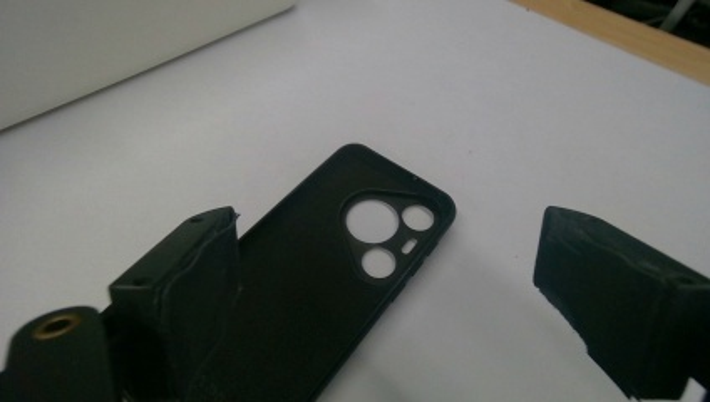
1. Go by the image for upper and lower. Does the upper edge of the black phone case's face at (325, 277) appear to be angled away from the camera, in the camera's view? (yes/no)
yes
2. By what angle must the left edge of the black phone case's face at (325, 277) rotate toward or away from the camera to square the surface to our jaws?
0 deg
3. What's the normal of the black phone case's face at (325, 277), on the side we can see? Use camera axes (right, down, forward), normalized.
x=0.02, y=-0.56, z=-0.83
